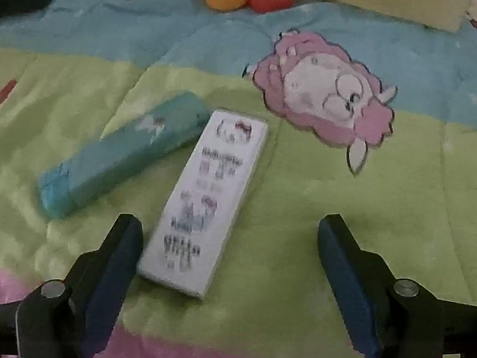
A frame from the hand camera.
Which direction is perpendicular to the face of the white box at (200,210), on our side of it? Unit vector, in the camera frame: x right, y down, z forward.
[-0.03, -0.45, -0.89]
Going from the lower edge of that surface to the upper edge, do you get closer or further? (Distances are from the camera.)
further
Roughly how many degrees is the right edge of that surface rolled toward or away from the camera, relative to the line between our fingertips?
3° toward
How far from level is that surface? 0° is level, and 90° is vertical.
4°
